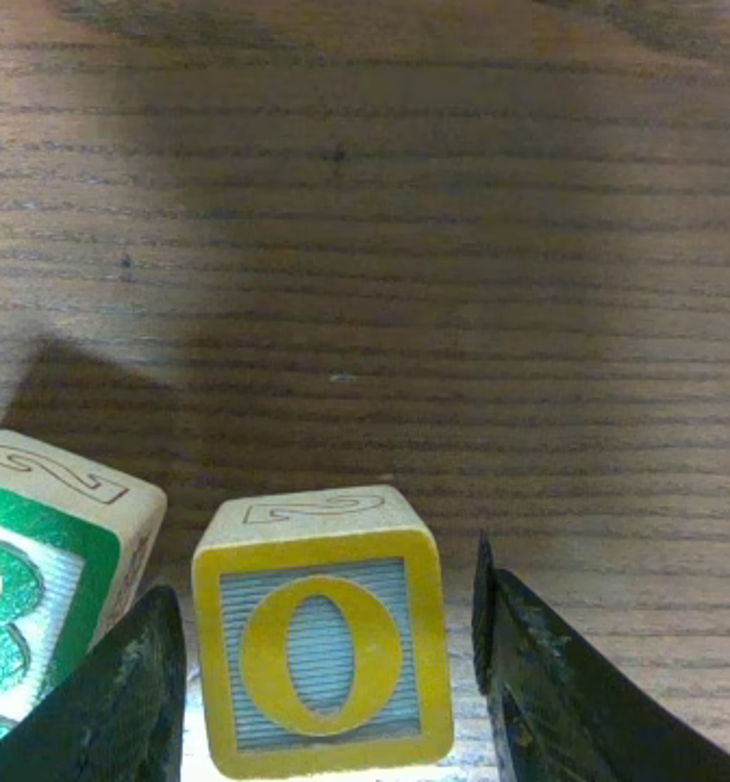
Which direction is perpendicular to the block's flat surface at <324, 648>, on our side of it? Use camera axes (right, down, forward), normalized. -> x=0.09, y=-0.02, z=-1.00
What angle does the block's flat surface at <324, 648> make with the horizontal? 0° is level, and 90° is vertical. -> 3°.
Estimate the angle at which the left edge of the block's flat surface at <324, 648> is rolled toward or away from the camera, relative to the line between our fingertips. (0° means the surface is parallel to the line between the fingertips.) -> 2° toward the camera.
